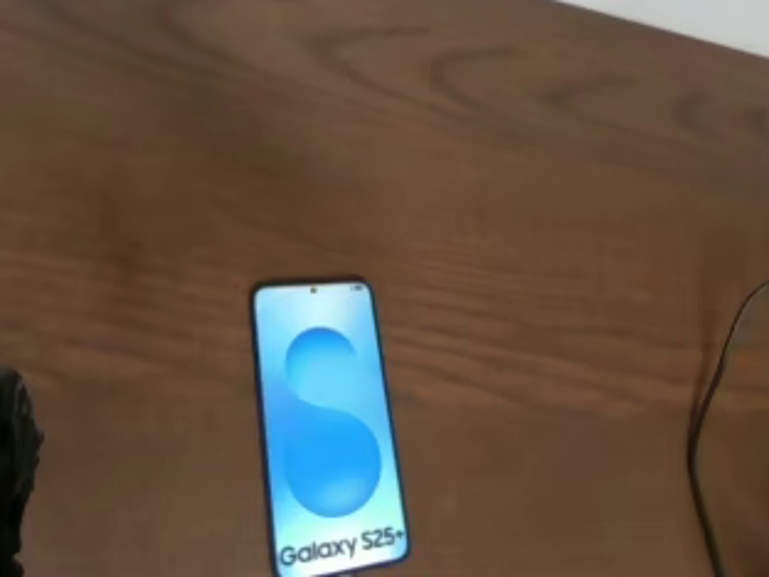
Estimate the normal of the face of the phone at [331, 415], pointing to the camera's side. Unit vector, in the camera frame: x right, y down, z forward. [0.32, -0.29, -0.90]
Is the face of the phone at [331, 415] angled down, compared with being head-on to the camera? no
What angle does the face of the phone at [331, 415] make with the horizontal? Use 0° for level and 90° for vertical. 3°
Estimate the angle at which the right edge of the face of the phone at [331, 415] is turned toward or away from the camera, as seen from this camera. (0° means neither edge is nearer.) away from the camera by 15°
